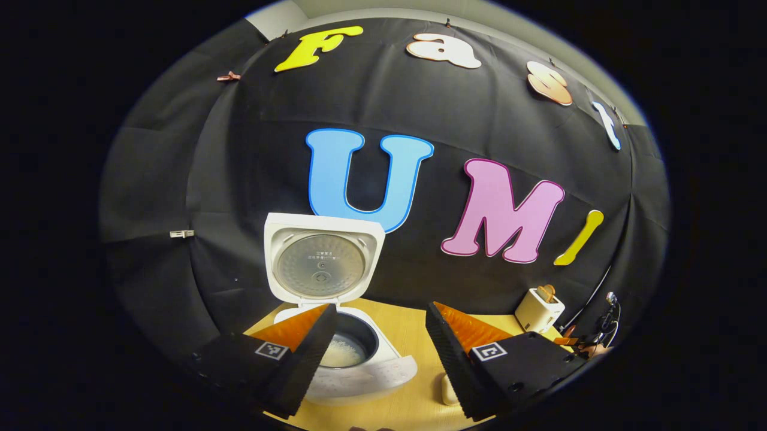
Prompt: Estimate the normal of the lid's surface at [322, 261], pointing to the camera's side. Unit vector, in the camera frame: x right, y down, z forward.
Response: (0.42, 0.38, -0.82)

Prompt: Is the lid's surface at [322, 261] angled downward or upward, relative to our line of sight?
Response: Down

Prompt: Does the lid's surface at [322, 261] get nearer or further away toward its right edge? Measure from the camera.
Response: Further away

